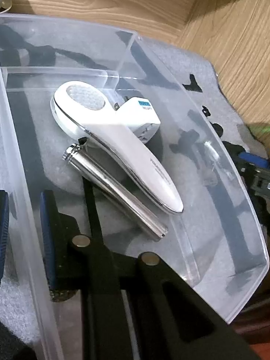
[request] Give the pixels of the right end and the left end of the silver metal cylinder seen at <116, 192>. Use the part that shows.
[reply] <164, 236> and <67, 148>
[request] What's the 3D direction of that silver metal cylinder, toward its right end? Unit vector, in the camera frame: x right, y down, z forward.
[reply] x=0.74, y=0.65, z=0.17
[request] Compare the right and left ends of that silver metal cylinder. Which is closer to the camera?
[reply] The left end.
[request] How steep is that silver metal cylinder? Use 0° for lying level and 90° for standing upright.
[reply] 2 degrees.
